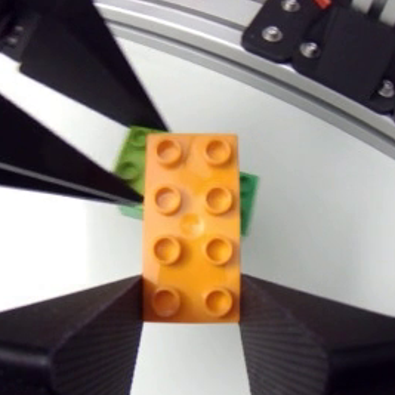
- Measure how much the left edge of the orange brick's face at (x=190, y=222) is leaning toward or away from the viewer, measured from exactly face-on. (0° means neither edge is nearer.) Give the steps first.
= Normal (right, down, forward): (-0.02, -0.26, -0.97)
Result: 3 degrees away from the viewer
